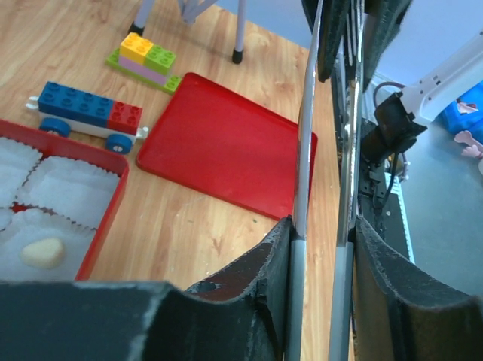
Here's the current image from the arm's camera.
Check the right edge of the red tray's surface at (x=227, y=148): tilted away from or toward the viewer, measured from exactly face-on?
Away from the viewer
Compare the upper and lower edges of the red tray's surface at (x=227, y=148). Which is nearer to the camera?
The lower edge
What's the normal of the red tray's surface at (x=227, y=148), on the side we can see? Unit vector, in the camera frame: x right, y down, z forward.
[0.33, -0.49, -0.81]
